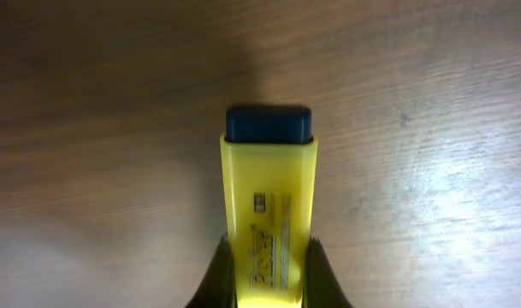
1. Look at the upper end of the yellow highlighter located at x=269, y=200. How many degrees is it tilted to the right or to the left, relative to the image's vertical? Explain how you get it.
Ends: upper x=264, y=105; lower x=274, y=307
Result: 3 degrees to the left
